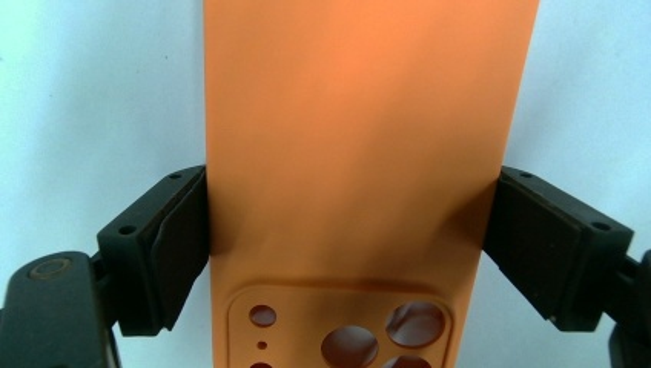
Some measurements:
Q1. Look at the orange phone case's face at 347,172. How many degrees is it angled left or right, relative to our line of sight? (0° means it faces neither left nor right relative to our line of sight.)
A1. 5 degrees right

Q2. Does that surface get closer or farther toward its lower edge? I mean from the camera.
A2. farther

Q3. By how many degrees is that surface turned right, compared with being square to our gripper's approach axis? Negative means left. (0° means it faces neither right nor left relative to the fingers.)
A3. 1

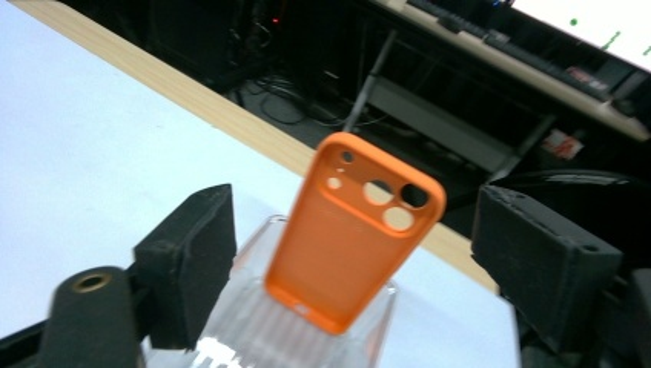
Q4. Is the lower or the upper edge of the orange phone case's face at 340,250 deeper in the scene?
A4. the lower edge

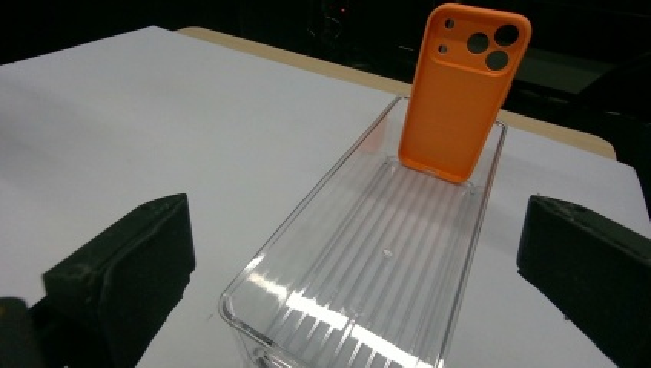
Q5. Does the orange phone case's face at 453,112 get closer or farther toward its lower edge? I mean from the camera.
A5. farther

